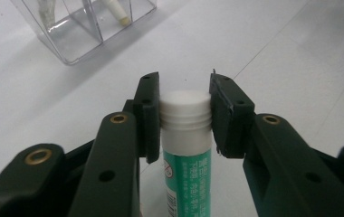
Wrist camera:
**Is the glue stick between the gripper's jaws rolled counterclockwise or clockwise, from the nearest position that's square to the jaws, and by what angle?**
3 degrees counterclockwise

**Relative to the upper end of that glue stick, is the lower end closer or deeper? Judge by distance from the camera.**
Deeper

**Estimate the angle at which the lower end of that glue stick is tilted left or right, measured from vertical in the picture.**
3 degrees right

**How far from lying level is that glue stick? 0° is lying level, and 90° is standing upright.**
29 degrees

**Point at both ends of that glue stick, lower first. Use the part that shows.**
(x=189, y=216) and (x=183, y=90)

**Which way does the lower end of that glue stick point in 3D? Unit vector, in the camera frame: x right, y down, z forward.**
(0.05, 1.00, 0.08)

